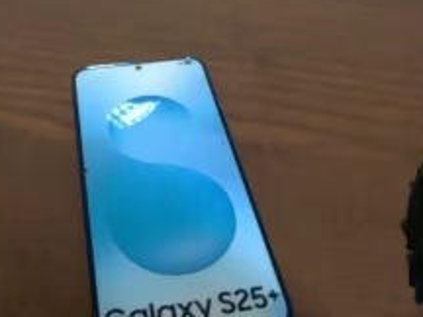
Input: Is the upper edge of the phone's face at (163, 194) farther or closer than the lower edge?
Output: Farther.
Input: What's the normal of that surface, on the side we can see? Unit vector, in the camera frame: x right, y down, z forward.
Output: x=0.08, y=-0.66, z=-0.75
